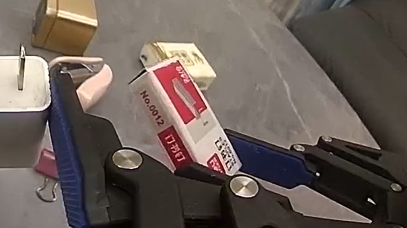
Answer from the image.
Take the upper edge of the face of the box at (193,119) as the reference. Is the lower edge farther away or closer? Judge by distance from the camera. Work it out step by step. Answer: Normal (right, down, forward): [0.77, -0.41, -0.49]
Result: Closer
